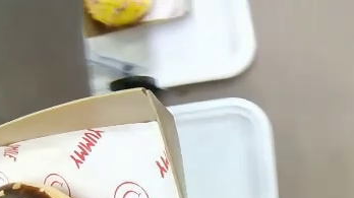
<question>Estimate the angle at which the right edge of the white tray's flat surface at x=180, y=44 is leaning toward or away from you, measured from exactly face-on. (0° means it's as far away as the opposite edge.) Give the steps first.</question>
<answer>Normal (right, down, forward): x=-0.27, y=-0.15, z=-0.95
Result: Toward by 16 deg.</answer>
